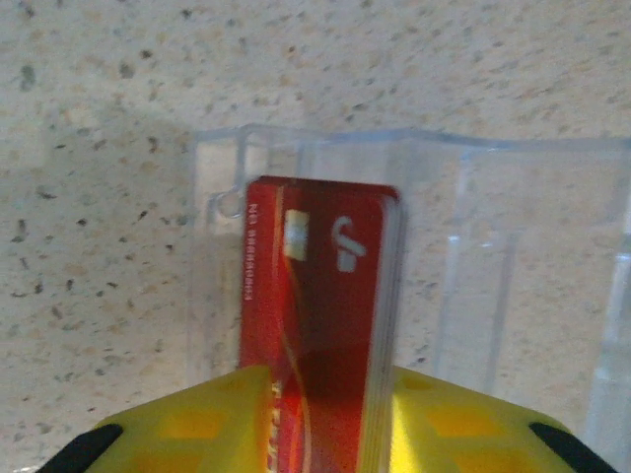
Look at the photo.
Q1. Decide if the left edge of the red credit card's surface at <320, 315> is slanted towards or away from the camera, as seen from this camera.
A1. away

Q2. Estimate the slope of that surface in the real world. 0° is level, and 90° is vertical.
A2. 71 degrees

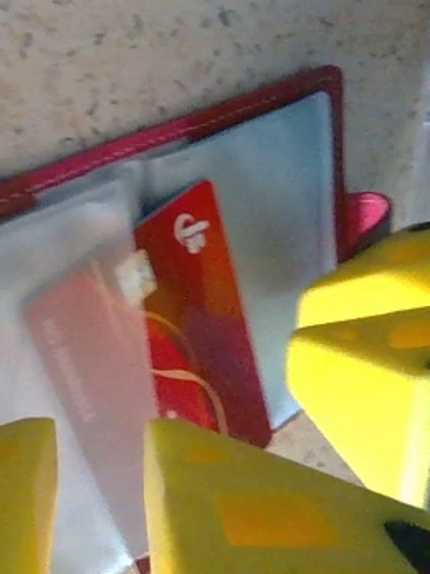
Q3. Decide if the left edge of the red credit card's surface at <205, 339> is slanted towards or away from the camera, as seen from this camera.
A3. towards

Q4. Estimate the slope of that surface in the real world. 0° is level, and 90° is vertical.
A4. 3 degrees

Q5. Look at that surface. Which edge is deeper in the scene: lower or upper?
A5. lower

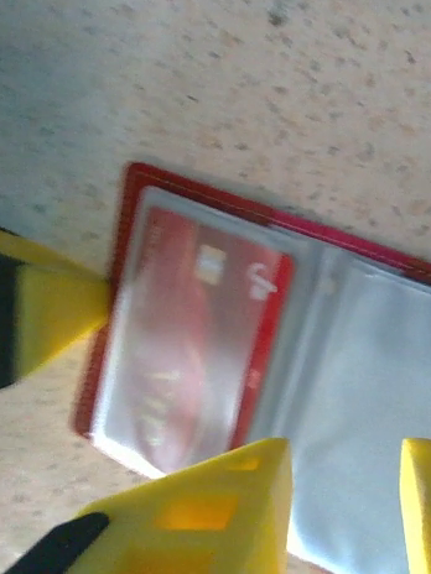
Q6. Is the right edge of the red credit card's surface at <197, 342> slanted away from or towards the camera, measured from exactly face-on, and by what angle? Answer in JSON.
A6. {"direction": "towards", "degrees": 38}

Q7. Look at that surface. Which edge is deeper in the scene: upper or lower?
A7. lower

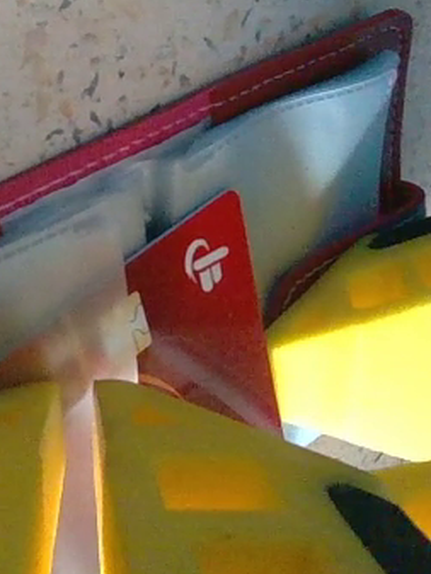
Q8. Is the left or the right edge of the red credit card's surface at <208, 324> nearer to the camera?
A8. left

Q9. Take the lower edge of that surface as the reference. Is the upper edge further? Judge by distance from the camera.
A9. no

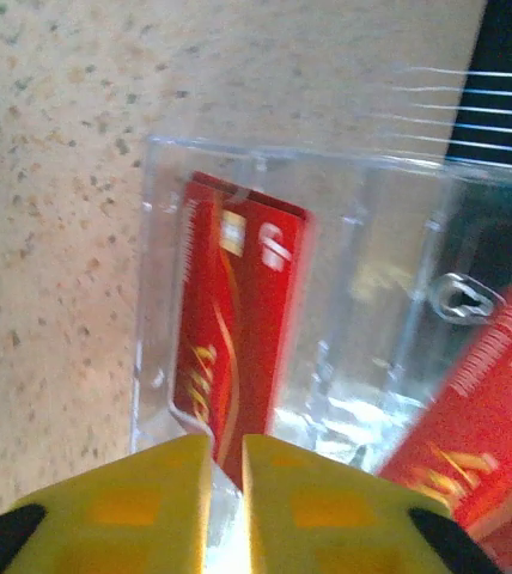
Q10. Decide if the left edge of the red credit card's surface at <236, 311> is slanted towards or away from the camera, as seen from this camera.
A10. away

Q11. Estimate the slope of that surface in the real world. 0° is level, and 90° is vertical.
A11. 79 degrees

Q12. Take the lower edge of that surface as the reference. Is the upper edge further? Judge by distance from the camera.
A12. no

